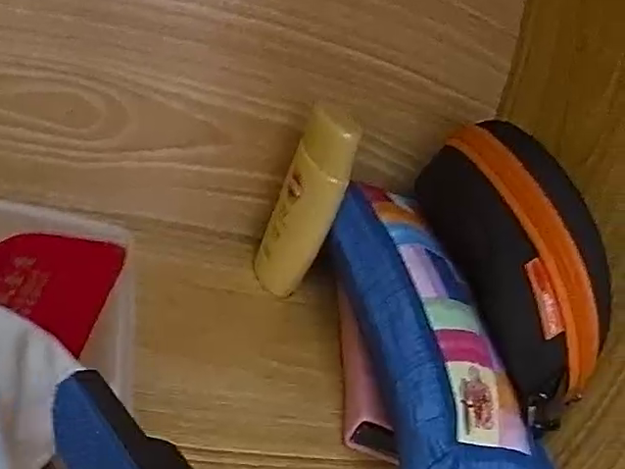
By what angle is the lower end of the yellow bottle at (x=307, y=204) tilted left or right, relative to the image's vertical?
21° left.
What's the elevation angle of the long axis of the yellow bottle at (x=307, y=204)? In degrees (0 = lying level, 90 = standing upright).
88°.
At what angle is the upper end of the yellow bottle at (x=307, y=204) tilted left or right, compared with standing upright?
2° left.
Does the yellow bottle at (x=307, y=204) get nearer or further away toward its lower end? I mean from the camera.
Further away.
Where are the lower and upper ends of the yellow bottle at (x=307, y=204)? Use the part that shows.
(x=269, y=293) and (x=338, y=113)
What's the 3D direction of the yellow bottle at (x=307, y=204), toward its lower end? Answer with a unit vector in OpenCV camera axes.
(-0.39, 0.81, 0.43)
